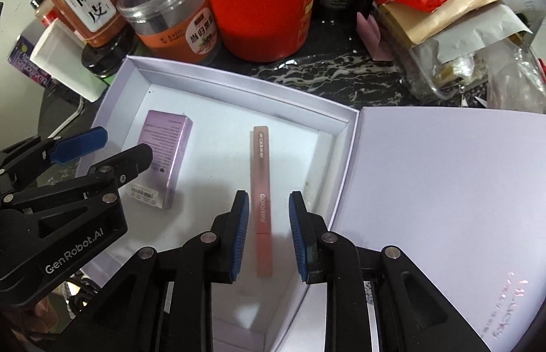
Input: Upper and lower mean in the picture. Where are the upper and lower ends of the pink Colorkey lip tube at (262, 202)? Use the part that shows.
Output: (259, 126) and (265, 277)
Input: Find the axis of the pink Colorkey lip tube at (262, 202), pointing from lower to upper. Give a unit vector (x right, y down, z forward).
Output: (-0.04, -0.99, 0.11)
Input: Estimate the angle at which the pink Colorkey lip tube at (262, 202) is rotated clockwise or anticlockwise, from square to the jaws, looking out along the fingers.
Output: anticlockwise by 3 deg
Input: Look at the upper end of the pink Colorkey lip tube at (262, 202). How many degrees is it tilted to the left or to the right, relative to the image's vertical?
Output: to the left by 2 deg
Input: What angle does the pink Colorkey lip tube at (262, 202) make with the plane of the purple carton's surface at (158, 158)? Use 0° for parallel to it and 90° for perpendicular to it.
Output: 1 deg
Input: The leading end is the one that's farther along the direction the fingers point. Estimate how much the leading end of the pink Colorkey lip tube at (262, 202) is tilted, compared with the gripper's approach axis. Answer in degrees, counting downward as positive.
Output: -59
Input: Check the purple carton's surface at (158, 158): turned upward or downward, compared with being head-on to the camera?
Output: upward
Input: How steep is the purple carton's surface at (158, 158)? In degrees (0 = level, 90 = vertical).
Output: 1 deg
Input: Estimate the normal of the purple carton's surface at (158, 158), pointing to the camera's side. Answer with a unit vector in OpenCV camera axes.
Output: (-0.03, -0.10, -0.99)
